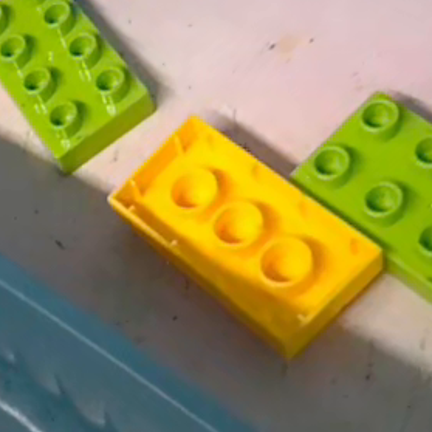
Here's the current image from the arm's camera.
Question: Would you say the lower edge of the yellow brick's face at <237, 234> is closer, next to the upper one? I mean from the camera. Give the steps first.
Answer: Normal (right, down, forward): (-0.26, -0.44, -0.86)
Result: Yes.

